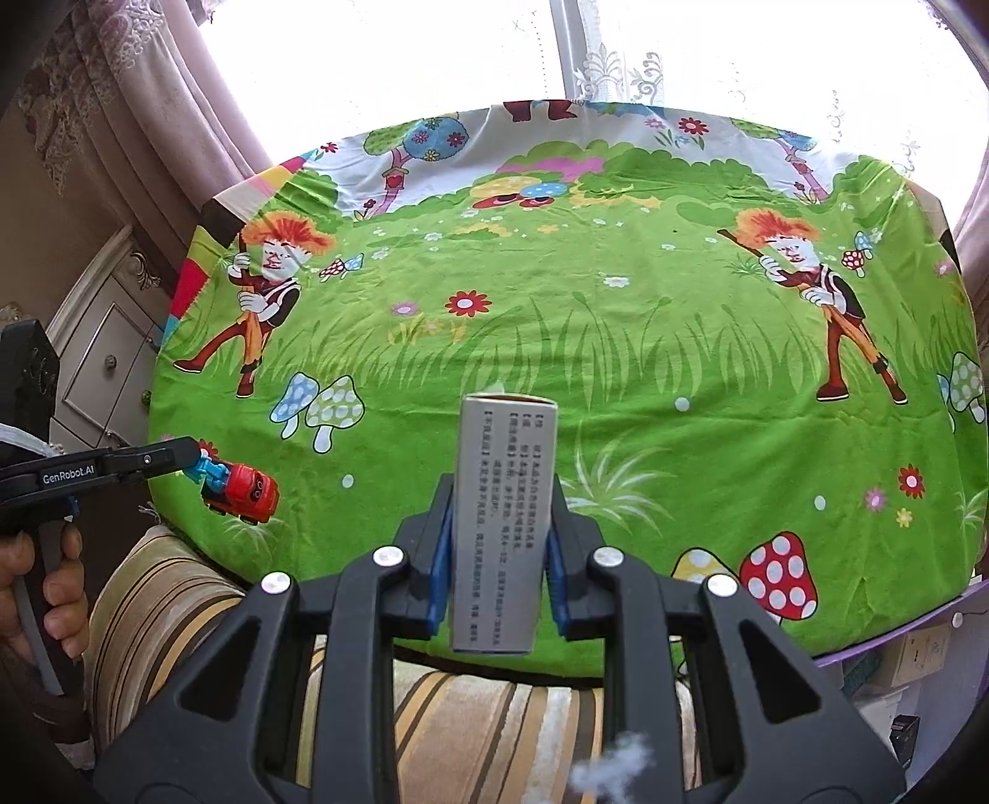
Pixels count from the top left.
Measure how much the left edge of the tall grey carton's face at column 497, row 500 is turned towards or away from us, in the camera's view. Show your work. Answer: Normal (right, down, forward): (0.01, -0.05, -1.00)
Result: 1° towards us
